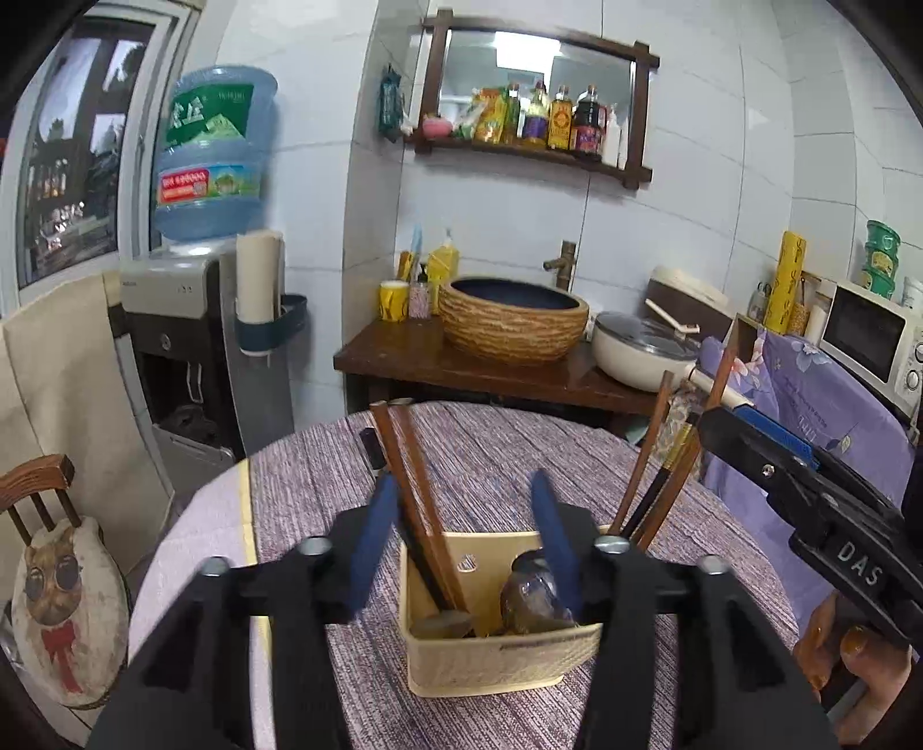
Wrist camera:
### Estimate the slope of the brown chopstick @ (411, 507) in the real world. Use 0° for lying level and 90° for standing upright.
64°

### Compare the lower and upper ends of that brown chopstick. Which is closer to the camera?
upper

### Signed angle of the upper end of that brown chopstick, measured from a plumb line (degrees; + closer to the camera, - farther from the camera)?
-17

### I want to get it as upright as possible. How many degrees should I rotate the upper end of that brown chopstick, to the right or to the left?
turn it 21° right

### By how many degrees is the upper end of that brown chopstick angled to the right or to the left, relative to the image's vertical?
20° left

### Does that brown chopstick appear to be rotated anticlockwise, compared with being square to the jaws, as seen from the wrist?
yes

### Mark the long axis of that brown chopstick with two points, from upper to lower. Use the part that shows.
(376, 402) and (451, 610)

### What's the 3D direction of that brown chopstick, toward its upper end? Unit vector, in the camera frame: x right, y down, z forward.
(-0.24, -0.96, -0.16)

